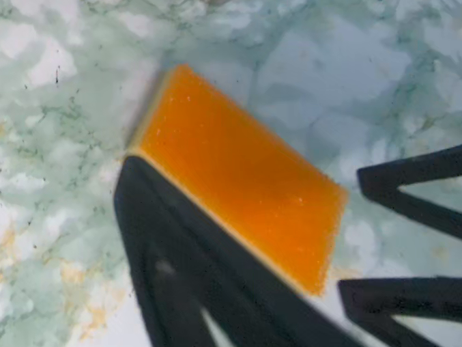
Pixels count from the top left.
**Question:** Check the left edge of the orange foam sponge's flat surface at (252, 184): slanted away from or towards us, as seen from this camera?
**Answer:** Towards

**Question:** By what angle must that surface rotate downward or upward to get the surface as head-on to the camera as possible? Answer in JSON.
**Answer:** {"turn": "down", "degrees": 8}

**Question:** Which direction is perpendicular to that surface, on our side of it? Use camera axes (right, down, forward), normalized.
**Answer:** [0.60, -0.11, -0.80]

